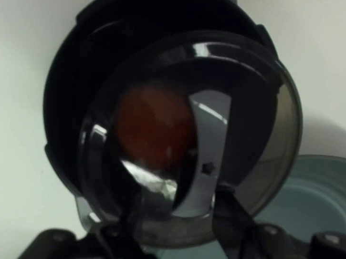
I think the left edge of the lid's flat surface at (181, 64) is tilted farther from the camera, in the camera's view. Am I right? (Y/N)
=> N
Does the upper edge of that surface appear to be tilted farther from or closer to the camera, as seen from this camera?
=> Closer
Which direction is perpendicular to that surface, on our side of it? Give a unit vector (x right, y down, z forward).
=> [0.32, 0.40, -0.86]
